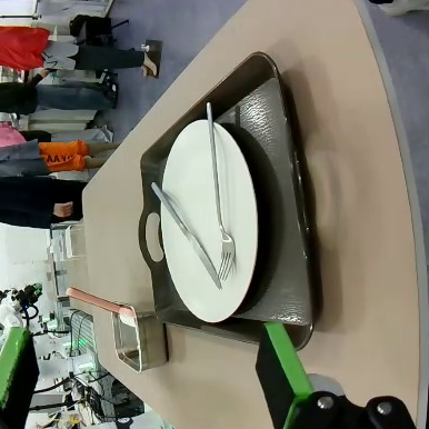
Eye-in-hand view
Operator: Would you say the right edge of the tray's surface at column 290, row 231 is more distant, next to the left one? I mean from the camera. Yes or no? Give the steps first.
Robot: Normal (right, down, forward): x=-0.83, y=0.04, z=-0.56
Result: No.
